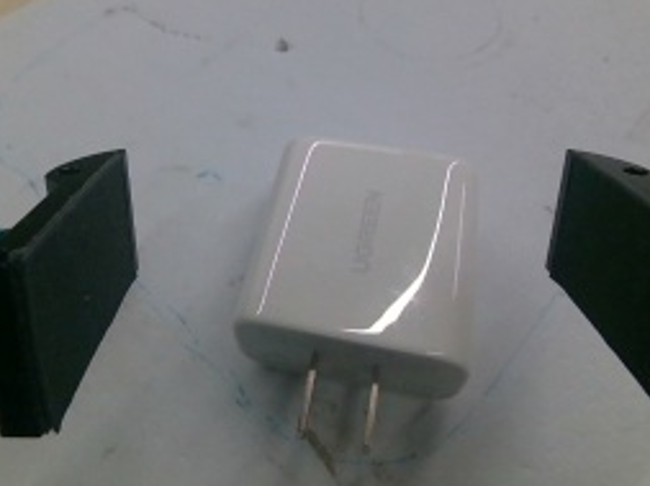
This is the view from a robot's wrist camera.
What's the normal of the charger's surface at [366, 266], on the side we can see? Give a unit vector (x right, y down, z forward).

[0.01, -0.46, -0.89]

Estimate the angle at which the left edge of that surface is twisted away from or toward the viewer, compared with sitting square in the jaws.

Away by 2 degrees

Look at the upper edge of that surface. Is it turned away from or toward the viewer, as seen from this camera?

Away

